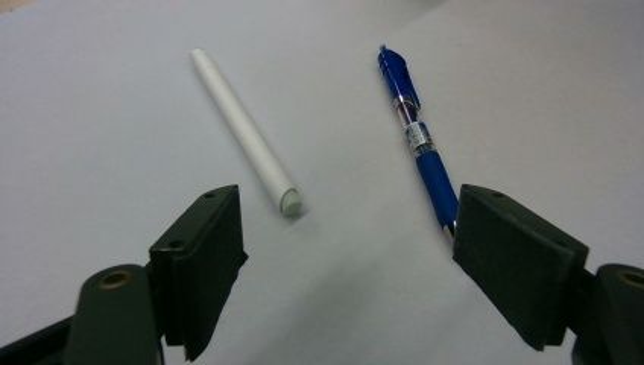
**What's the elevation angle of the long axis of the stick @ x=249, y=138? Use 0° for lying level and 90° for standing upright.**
1 degree

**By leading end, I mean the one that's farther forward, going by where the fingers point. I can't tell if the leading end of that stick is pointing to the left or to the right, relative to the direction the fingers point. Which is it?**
To the left

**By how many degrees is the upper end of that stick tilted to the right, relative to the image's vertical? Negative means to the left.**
-32

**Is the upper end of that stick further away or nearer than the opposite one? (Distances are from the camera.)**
Further away

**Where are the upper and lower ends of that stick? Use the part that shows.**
x=194, y=49 and x=298, y=217

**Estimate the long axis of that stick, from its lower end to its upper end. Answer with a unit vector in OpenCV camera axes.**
[-0.50, -0.69, 0.53]

